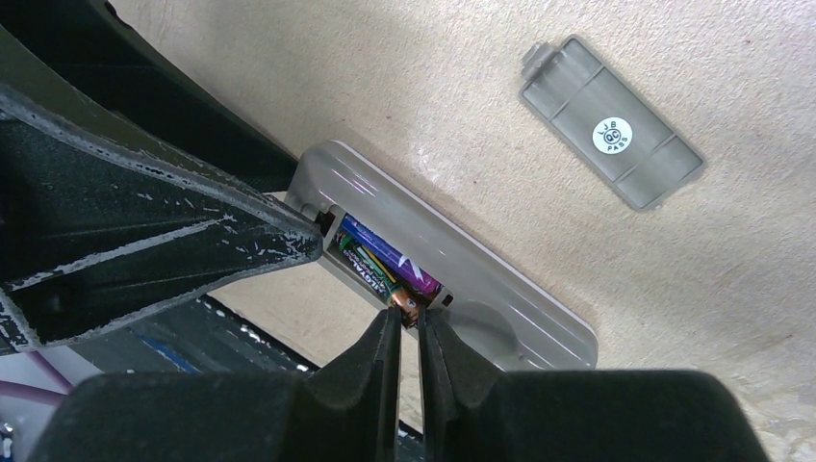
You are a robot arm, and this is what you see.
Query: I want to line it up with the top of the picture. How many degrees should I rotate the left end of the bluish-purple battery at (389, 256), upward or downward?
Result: turn it 39° down
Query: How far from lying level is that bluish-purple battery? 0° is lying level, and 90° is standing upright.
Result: 1°
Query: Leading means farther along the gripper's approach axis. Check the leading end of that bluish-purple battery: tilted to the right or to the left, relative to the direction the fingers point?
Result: left
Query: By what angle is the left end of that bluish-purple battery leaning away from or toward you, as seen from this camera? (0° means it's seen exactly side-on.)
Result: 7° away
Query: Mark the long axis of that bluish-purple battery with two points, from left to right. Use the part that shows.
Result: (343, 218) and (435, 293)
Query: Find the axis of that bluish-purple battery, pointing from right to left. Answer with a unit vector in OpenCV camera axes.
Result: x=-0.78, y=-0.62, z=0.12
